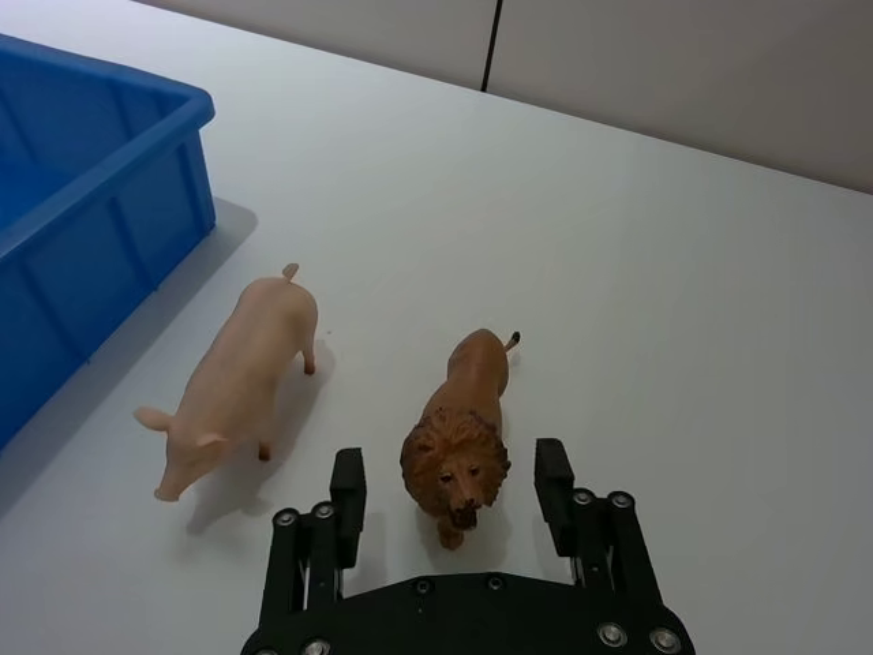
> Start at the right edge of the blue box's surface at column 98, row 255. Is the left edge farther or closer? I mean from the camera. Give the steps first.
Normal (right, down, forward): (0.94, 0.34, -0.03)
Result: Closer
